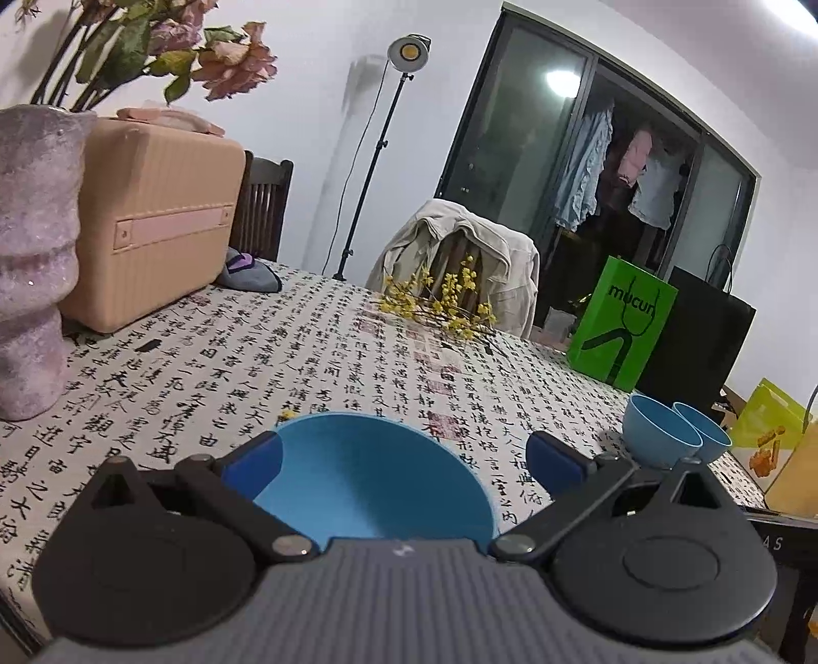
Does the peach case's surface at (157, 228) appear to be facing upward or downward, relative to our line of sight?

down

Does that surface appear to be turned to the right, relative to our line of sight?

yes

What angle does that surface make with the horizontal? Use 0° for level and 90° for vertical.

89°

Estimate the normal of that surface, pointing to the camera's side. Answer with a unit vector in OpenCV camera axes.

[0.94, 0.32, 0.07]

